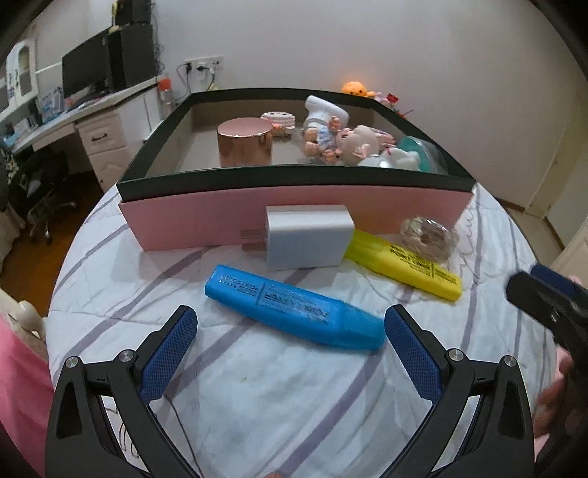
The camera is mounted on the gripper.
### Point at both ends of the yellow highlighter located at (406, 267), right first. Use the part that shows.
(461, 294) and (349, 241)

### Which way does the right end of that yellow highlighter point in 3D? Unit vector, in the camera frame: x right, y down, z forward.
(0.90, 0.40, -0.19)

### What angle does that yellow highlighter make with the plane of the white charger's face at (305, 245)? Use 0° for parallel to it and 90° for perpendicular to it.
34°

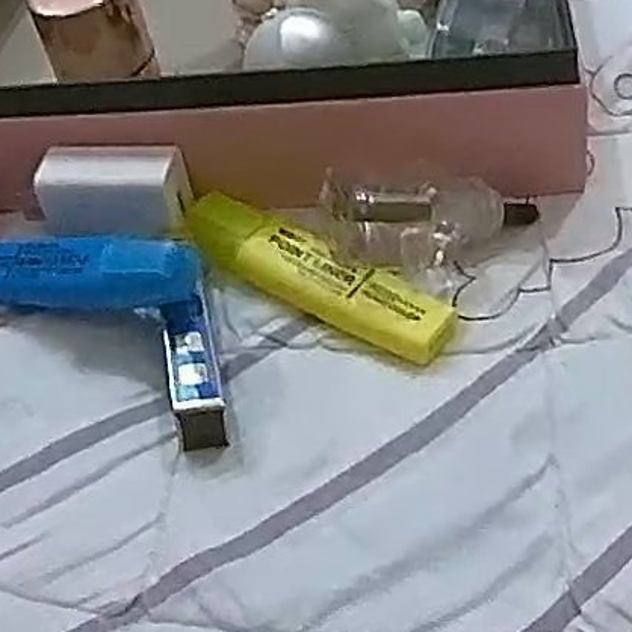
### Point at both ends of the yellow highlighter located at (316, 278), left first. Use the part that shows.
(189, 210) and (446, 343)

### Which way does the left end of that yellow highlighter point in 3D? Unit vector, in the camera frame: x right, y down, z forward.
(-0.78, -0.43, 0.46)

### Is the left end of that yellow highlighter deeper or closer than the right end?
deeper

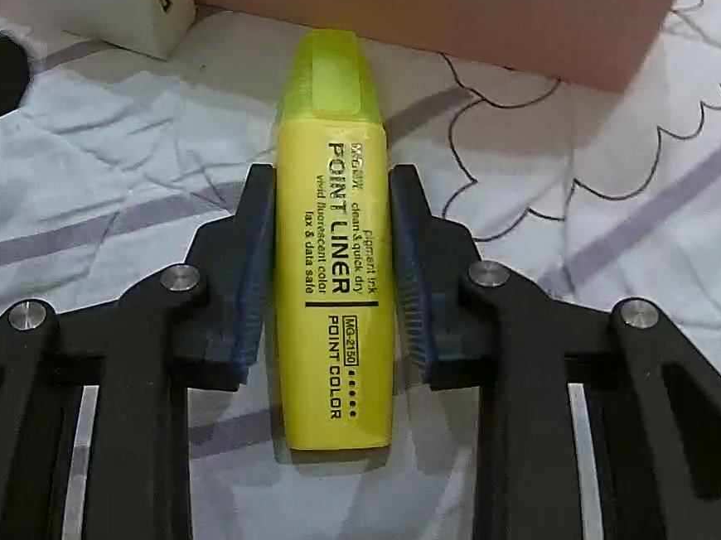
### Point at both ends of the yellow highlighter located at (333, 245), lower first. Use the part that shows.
(334, 457) and (332, 29)

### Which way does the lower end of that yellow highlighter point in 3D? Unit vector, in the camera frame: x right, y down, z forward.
(0.02, 0.98, -0.17)

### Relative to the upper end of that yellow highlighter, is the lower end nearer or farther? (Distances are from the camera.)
nearer

